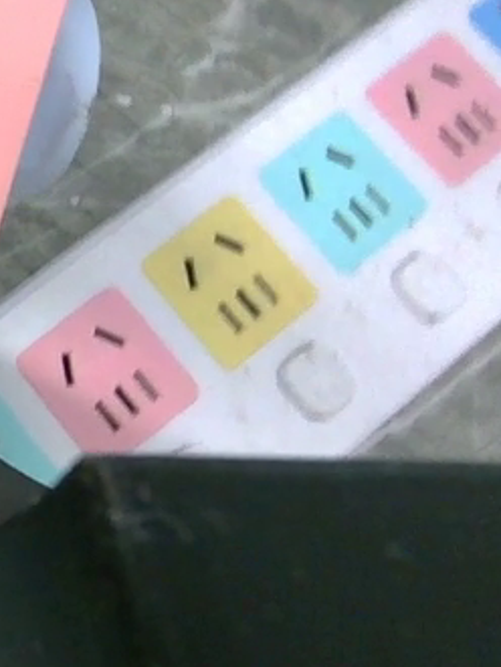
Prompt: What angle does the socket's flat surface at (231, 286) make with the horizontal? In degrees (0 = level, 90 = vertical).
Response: 1°

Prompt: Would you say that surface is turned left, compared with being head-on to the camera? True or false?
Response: false

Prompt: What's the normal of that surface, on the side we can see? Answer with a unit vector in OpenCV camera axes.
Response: x=0.50, y=-0.18, z=-0.84

